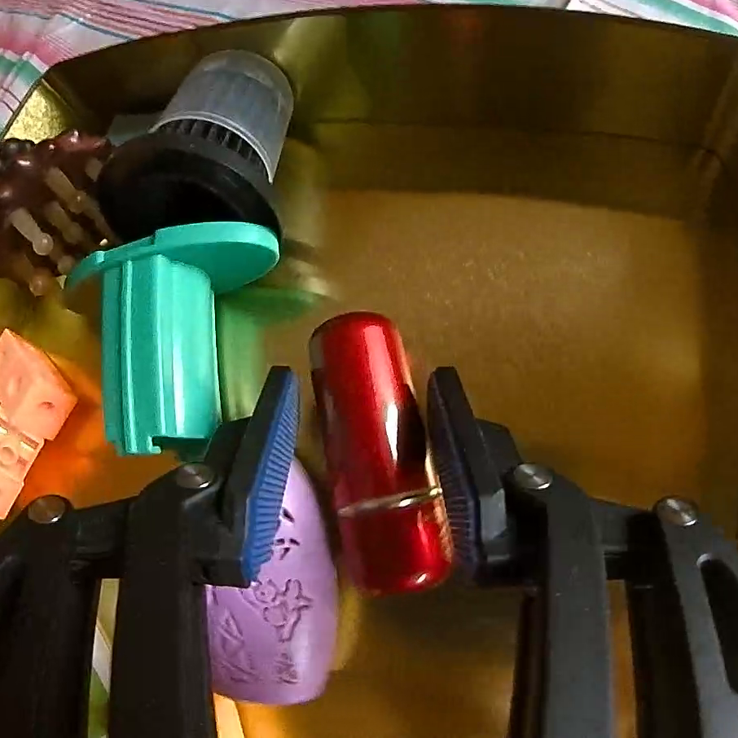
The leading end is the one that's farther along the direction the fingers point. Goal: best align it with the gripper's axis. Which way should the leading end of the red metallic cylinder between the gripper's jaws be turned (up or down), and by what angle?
turn it down by 50 deg
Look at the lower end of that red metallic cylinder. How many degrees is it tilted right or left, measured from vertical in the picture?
right by 11 deg
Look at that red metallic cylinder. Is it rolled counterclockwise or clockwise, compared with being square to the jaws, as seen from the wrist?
counterclockwise
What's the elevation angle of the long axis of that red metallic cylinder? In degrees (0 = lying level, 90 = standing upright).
3 deg
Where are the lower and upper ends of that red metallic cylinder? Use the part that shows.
(406, 592) and (352, 312)
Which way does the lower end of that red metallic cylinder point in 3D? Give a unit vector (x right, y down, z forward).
[0.18, 0.96, -0.19]
